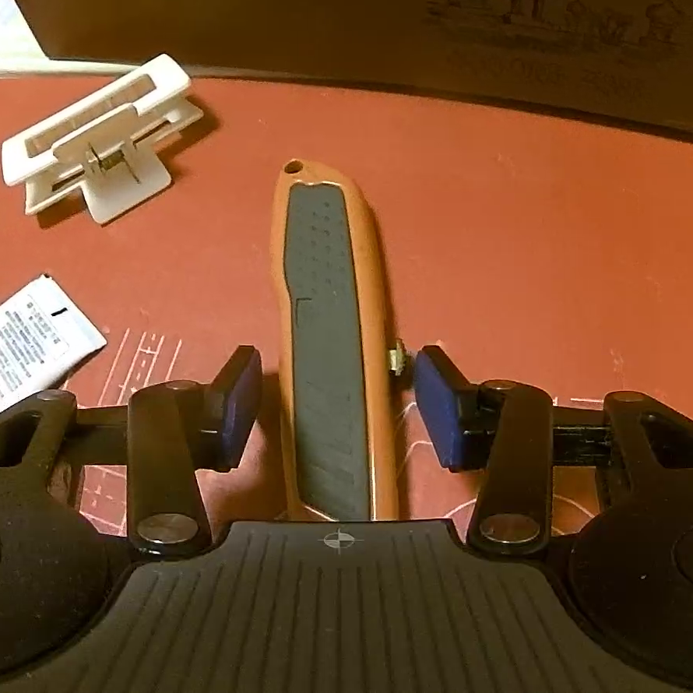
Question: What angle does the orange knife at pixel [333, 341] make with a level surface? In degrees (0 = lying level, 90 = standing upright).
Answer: 1 deg

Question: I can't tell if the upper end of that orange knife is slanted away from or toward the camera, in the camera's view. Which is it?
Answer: away

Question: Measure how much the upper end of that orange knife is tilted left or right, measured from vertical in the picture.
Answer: left by 5 deg

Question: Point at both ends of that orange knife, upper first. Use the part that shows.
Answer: [319, 158] and [349, 524]

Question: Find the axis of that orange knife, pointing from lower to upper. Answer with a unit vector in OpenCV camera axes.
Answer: [-0.08, -0.92, 0.39]

